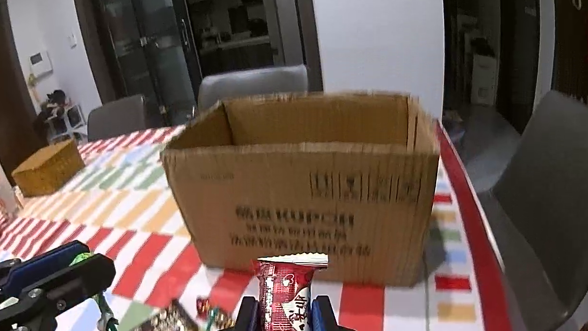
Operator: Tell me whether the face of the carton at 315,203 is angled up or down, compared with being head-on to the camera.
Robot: down
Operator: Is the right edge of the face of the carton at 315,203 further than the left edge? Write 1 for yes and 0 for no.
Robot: 0
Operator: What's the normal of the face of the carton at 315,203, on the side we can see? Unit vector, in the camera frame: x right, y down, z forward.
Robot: x=-0.24, y=0.51, z=-0.83
